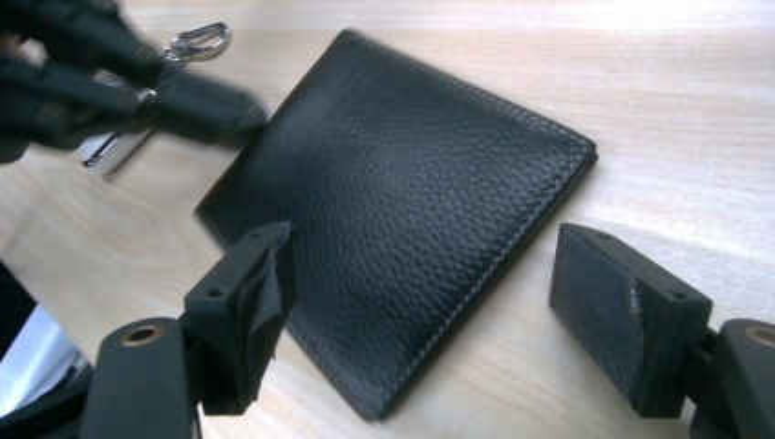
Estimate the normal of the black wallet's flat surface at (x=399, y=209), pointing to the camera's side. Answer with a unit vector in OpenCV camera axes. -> [-0.41, -0.30, -0.86]
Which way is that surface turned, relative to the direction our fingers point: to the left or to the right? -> Left.
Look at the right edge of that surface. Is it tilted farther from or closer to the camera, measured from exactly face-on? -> Closer.
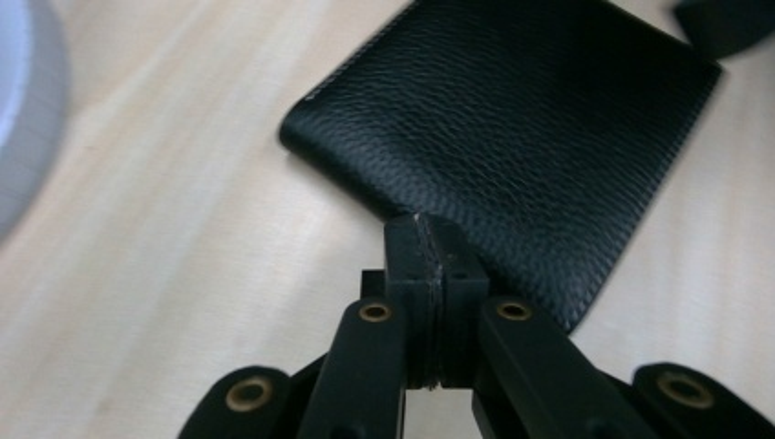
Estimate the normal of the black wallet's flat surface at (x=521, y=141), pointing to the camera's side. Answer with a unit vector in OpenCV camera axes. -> [0.05, -0.31, -0.95]
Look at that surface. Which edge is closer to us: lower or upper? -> The lower edge.
